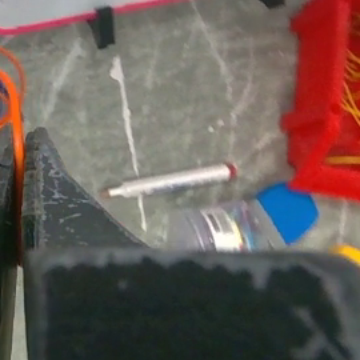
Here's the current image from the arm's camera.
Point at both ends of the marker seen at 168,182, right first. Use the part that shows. 237,170 and 101,194
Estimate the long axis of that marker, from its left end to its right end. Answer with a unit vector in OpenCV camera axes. x=0.93, y=-0.18, z=0.30
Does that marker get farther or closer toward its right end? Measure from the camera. farther
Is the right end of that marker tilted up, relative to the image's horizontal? yes
